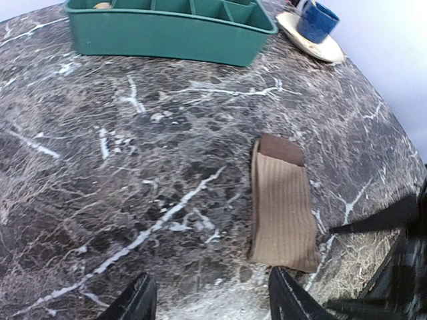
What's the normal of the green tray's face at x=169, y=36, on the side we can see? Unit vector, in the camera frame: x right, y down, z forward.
x=0.11, y=0.94, z=-0.33
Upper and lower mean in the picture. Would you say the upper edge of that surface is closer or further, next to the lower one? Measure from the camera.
closer
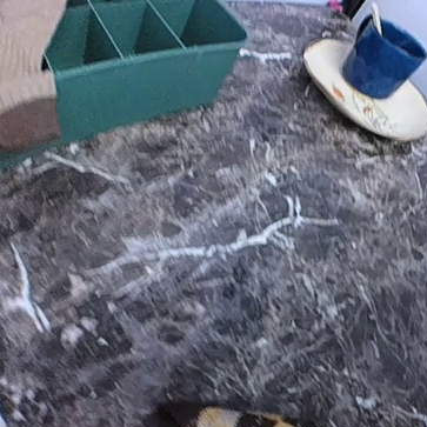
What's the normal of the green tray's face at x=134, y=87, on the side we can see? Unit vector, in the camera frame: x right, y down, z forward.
x=0.51, y=0.79, z=-0.34
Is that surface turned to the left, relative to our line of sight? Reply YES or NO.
NO
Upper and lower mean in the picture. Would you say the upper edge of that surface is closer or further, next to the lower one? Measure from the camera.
closer
